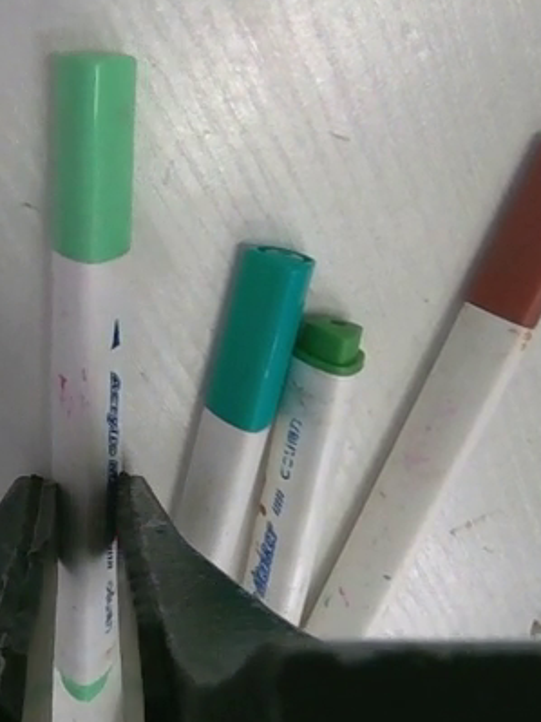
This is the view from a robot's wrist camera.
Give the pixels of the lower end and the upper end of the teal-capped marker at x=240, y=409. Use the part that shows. x=200, y=569 and x=280, y=247
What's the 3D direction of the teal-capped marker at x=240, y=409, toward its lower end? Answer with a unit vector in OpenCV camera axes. x=-0.23, y=0.92, z=0.31
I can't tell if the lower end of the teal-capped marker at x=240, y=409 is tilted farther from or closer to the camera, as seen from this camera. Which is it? Farther
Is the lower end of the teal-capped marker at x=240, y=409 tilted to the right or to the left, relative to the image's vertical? Left
